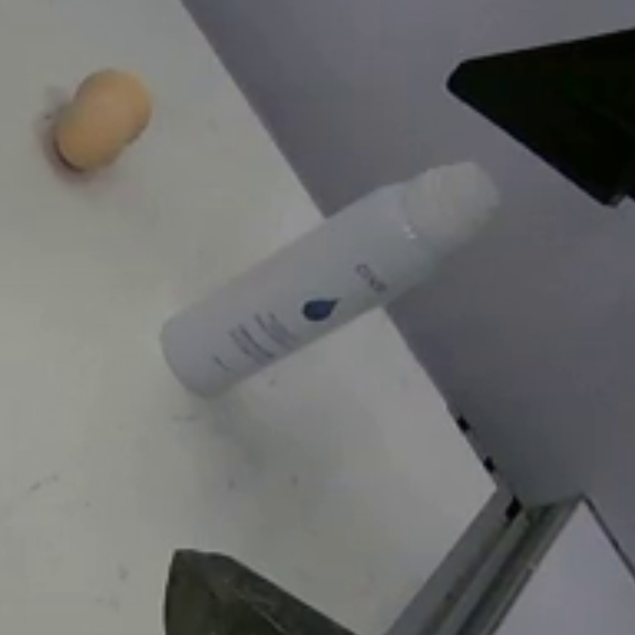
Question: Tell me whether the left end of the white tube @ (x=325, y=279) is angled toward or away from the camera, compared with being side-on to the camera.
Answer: Away.

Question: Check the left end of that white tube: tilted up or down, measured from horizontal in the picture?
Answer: Down.

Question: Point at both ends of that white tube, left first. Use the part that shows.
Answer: (x=170, y=366) and (x=493, y=183)

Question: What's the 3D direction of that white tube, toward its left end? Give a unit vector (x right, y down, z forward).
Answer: [-0.79, 0.44, 0.42]

